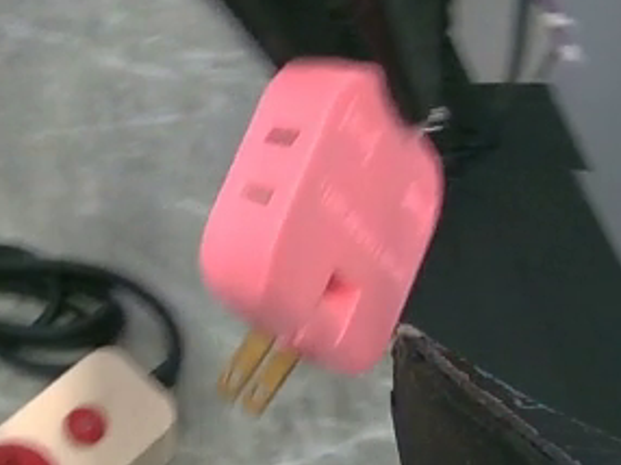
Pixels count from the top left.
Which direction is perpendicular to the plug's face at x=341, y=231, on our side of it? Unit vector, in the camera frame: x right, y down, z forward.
(0.81, 0.18, -0.56)
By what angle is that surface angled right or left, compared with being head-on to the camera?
Right by 58°.
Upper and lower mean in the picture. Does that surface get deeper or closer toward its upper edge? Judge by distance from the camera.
Closer.
